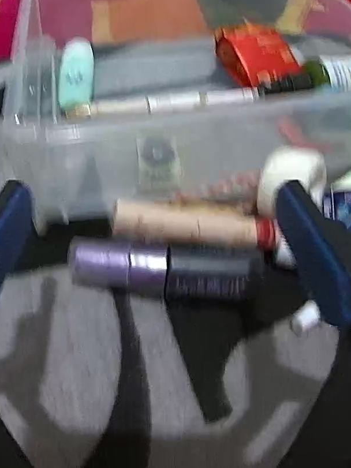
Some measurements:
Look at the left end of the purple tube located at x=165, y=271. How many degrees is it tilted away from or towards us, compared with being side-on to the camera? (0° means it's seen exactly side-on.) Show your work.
Ends: left x=68, y=257; right x=262, y=277
Axis, right to left (right, down, forward): (-0.99, -0.10, 0.01)
Result: Away by 2 deg.

